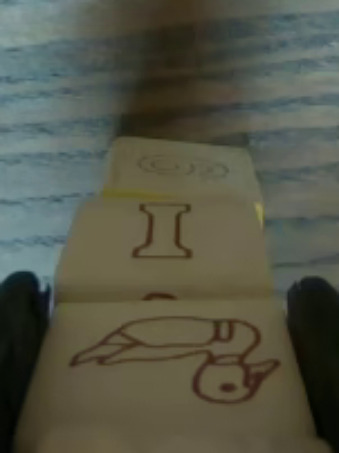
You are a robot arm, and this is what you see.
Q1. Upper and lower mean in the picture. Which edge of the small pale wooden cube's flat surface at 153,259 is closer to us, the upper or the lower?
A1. Lower

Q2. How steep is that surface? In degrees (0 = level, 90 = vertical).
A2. 86 degrees

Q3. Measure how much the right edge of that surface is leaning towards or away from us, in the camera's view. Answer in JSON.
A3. {"direction": "none", "degrees": 0}

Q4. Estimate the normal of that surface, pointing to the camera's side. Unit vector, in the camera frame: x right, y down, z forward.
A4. (0.01, -0.88, -0.47)

